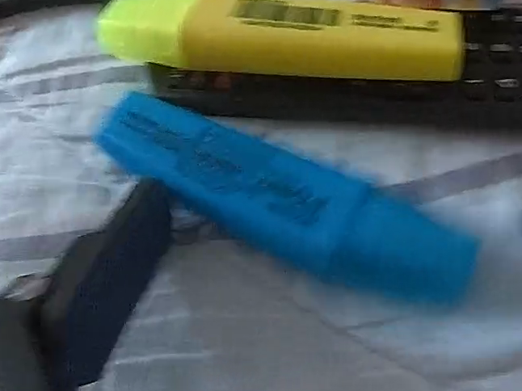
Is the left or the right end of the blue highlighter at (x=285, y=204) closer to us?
The right end

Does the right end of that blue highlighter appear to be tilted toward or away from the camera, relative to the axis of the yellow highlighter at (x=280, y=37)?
Toward the camera

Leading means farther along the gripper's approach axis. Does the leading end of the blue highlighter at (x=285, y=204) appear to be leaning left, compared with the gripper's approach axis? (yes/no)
Yes

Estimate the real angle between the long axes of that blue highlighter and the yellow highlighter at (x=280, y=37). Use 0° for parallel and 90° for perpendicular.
21°

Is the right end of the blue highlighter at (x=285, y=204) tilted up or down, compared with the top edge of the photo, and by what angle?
26° down

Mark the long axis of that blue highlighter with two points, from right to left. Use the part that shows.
(x=468, y=284) and (x=110, y=108)

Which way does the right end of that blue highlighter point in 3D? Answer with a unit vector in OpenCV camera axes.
(0.82, 0.42, -0.38)

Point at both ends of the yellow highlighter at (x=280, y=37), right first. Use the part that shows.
(x=463, y=51) and (x=97, y=24)

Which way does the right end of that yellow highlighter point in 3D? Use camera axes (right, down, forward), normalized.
(0.97, 0.12, -0.22)

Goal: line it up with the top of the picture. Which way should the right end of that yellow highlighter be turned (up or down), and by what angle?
Turn it 4° up

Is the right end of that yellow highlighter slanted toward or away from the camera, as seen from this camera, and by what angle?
14° toward the camera

